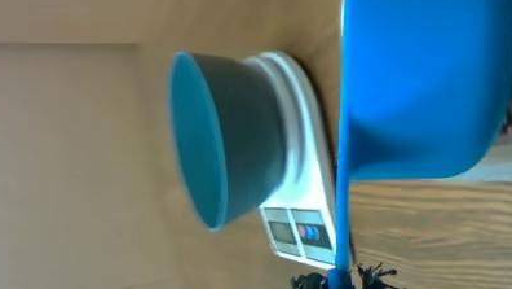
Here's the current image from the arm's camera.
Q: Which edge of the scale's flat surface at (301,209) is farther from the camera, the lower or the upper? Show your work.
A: Normal (right, down, forward): (-0.89, 0.24, -0.38)
Result: lower
